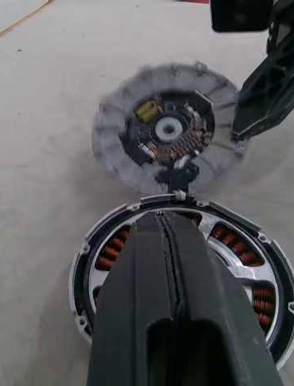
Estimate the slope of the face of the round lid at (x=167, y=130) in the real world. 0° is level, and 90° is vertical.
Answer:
37°
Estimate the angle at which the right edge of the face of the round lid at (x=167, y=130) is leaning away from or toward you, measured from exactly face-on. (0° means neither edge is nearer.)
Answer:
3° toward me
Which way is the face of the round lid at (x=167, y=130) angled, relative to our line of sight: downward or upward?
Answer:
upward
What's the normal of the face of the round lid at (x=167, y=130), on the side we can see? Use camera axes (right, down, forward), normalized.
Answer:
x=-0.10, y=-0.13, z=-0.99
